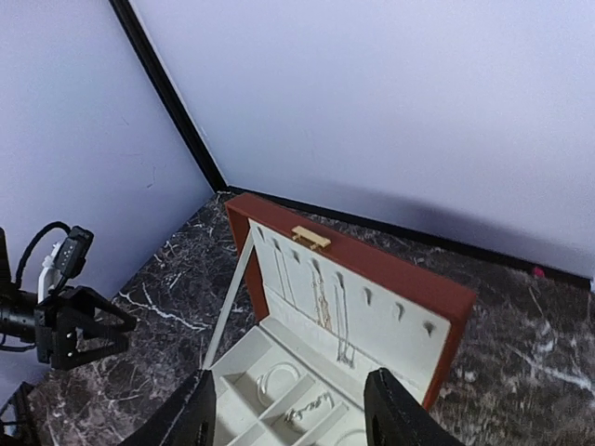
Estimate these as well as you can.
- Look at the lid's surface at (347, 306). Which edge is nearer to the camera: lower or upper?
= the upper edge
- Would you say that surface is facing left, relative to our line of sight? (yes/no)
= yes
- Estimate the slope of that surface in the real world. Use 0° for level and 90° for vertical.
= 75°
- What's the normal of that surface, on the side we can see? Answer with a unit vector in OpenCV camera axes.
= [-0.73, 0.42, -0.53]
